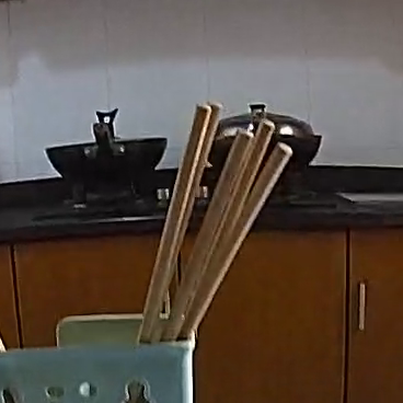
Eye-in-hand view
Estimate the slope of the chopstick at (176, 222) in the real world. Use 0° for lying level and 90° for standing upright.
65°.
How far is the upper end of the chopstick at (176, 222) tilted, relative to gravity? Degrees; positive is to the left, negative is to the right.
-17
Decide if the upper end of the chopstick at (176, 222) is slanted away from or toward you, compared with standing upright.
Toward.
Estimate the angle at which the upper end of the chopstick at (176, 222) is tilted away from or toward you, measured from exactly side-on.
23° toward.
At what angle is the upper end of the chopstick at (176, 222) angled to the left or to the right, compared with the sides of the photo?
16° right.
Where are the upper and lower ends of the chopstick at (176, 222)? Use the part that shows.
(211, 103) and (143, 343)
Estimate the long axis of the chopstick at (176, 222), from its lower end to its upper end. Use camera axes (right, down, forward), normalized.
x=0.26, y=-0.90, z=-0.34
